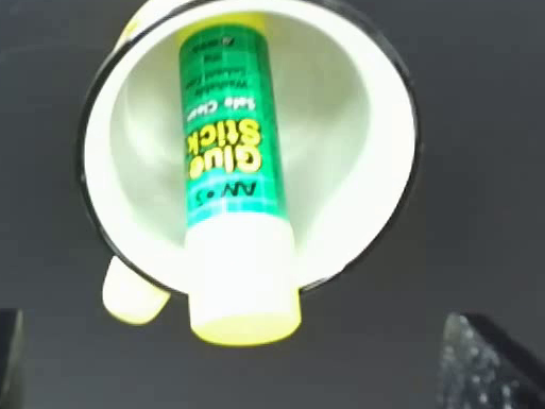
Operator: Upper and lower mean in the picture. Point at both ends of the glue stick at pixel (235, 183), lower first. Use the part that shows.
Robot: (251, 345) and (218, 16)
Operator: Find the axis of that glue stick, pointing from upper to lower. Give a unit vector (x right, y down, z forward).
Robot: (0.11, 0.92, -0.37)
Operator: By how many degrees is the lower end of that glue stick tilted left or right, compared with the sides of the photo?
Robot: Right by 6°.
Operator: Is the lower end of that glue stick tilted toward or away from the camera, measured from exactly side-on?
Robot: Toward.
